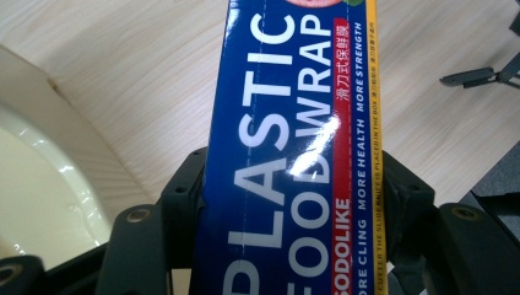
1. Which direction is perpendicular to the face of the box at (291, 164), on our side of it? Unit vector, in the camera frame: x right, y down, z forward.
x=0.00, y=-0.26, z=-0.97
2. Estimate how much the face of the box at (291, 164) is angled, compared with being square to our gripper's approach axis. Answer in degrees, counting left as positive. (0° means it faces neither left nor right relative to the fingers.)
0
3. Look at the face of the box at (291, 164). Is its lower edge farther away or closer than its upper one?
Closer
